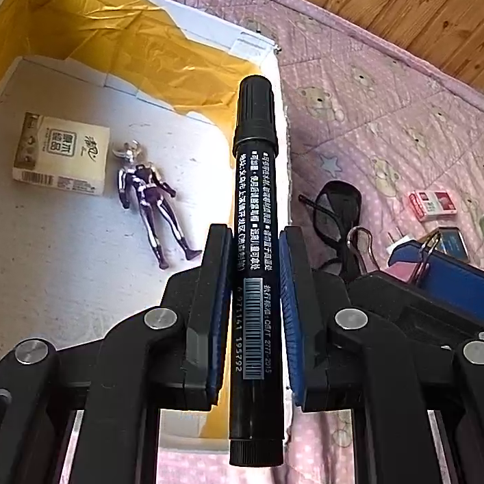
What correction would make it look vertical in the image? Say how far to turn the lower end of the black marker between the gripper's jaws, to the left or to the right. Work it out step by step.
Ends: lower (x=256, y=467); upper (x=256, y=74)
Result: 0°
